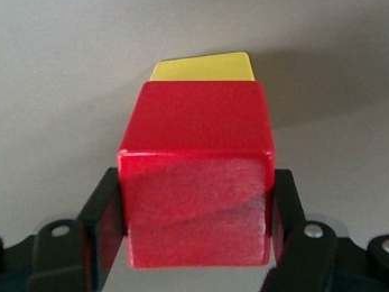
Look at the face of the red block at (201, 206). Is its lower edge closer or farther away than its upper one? farther away
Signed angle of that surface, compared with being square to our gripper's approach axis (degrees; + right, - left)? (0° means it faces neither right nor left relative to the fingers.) -1
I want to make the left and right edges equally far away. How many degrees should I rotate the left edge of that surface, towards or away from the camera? turn it 4° towards the camera
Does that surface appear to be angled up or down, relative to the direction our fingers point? down
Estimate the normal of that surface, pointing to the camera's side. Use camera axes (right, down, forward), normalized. x=-0.08, y=0.51, z=-0.86
